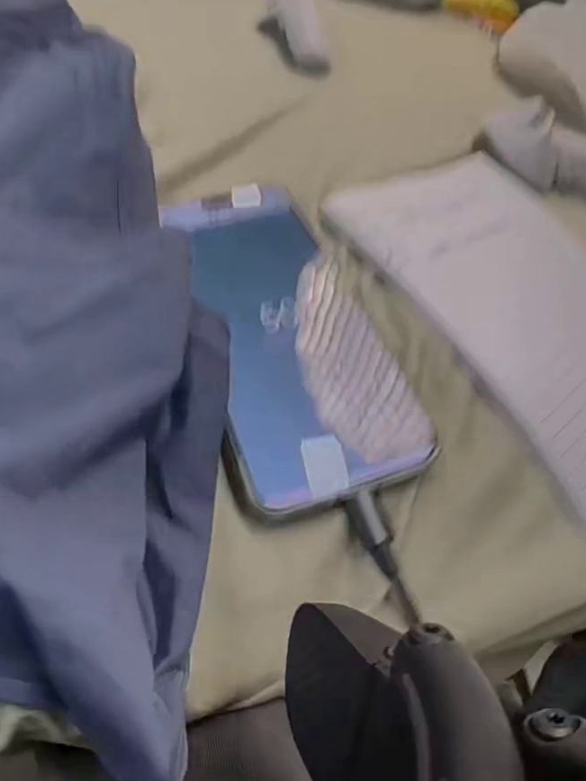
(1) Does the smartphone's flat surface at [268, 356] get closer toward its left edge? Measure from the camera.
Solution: Yes
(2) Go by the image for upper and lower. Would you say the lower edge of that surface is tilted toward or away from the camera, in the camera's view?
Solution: Toward
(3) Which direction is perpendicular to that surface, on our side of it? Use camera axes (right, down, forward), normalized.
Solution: [0.20, -0.52, -0.83]
